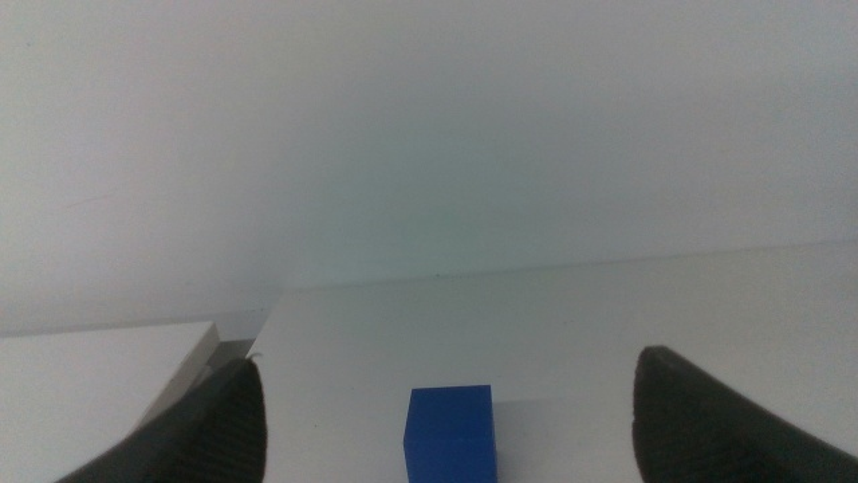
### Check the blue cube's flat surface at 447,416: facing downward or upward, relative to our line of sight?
up

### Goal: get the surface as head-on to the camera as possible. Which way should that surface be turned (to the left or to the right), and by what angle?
turn it 10° right

